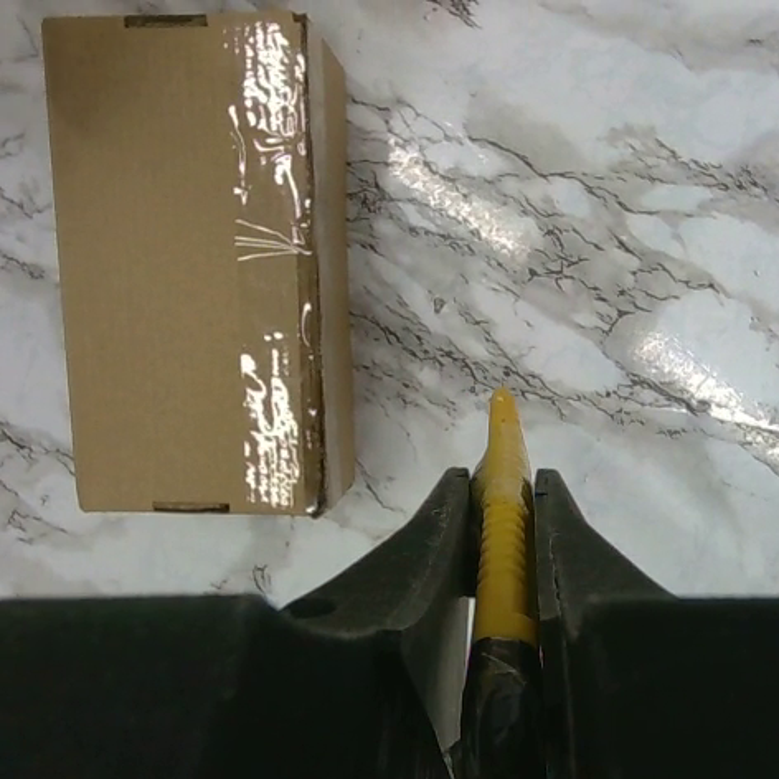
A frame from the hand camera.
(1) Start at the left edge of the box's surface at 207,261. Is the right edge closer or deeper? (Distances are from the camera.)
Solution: closer
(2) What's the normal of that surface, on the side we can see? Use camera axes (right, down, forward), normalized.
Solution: x=-0.27, y=0.08, z=-0.96
